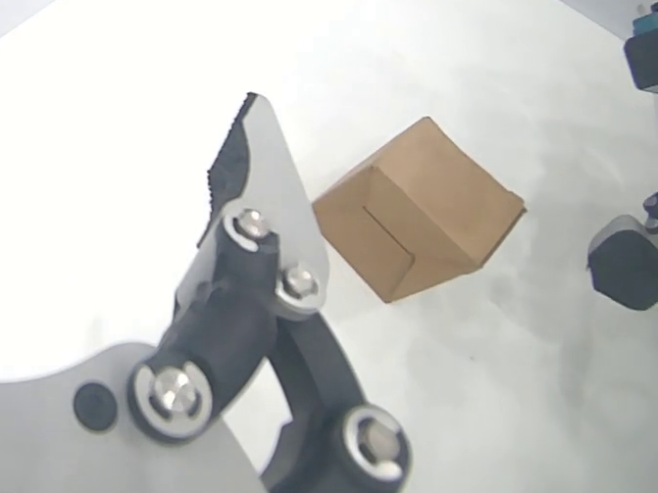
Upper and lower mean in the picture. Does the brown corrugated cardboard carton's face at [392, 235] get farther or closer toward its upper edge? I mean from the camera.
Closer.

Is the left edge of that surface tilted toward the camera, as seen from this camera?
No.

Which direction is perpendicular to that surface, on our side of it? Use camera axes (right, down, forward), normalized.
x=-0.52, y=0.51, z=-0.69

